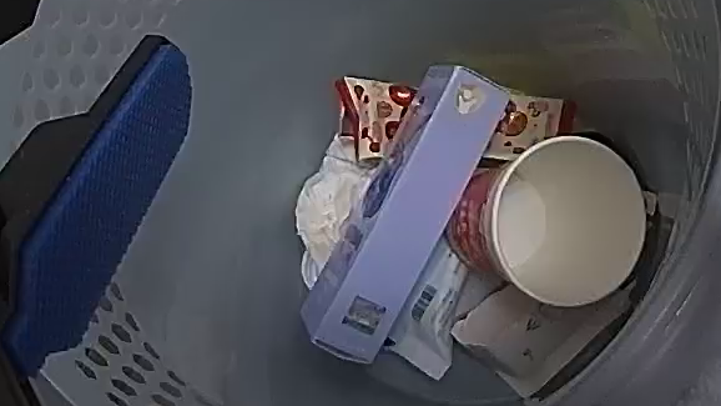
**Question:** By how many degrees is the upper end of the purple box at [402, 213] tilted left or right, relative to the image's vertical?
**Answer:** Right by 29°

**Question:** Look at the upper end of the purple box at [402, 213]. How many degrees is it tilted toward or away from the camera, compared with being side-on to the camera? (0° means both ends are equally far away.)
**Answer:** Toward the camera by 3°

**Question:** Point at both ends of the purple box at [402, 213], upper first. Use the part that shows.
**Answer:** [477, 73] and [325, 350]

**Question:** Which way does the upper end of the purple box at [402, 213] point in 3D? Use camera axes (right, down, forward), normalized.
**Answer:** x=0.48, y=-0.88, z=-0.06

